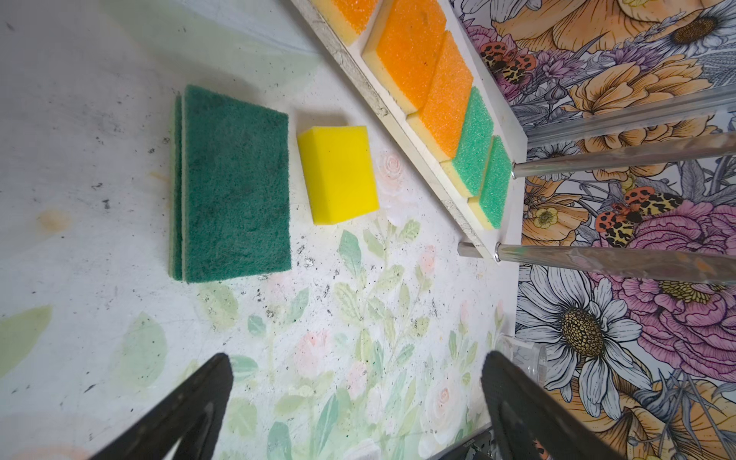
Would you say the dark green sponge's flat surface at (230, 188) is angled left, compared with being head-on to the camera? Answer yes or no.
no
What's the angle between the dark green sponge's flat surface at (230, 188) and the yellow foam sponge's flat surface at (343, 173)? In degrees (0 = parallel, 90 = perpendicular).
2°
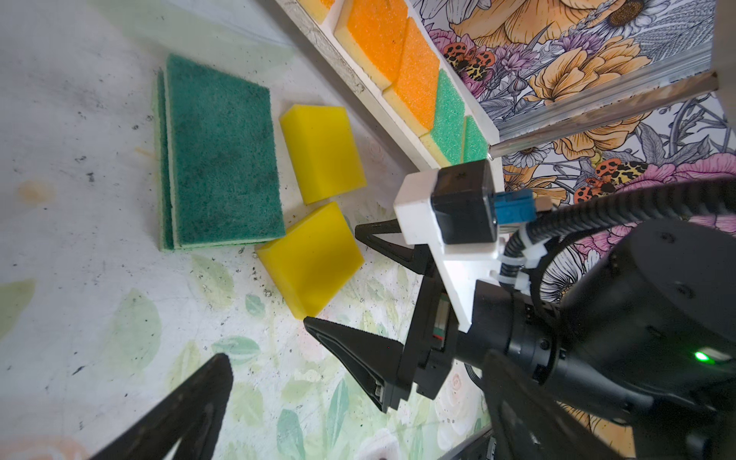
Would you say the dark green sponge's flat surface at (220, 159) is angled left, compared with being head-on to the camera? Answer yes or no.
no
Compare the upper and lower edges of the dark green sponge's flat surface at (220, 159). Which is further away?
the upper edge
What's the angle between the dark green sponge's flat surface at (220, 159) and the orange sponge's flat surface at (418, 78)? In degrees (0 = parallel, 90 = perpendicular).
2°
